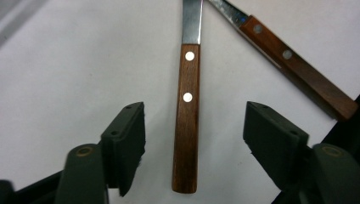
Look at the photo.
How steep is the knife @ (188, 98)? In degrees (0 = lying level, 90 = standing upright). 4 deg
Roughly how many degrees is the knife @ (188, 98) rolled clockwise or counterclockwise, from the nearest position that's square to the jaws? 3 deg clockwise
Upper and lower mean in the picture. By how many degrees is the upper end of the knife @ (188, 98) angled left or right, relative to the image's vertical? 3 deg right
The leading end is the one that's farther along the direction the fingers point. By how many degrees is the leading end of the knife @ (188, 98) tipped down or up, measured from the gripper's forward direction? 65 deg up
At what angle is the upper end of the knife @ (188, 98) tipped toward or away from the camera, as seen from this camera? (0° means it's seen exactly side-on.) 12 deg away from the camera
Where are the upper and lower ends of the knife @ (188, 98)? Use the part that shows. (192, 0) and (184, 193)
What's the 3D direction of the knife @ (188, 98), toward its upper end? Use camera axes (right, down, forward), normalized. x=0.05, y=-0.99, z=0.14
